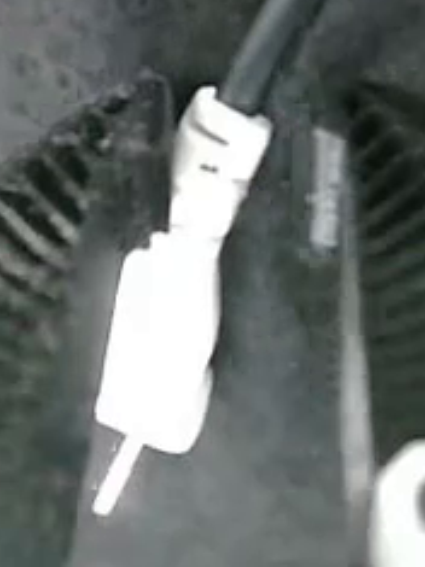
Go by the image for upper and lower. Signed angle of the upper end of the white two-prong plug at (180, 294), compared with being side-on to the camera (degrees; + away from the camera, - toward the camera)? -46
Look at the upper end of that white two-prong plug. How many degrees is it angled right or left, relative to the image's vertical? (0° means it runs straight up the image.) Right by 12 degrees
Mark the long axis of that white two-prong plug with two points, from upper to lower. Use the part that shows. (222, 92) and (132, 520)
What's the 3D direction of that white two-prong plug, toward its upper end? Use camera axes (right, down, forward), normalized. [0.16, -0.71, -0.68]
